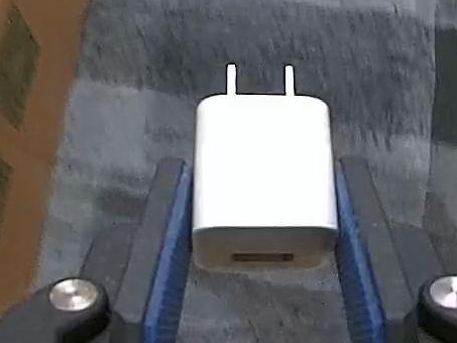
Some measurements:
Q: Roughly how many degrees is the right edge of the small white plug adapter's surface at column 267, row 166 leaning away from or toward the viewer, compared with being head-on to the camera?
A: 5 deg away
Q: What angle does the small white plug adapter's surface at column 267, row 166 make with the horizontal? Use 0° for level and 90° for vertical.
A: 13 deg
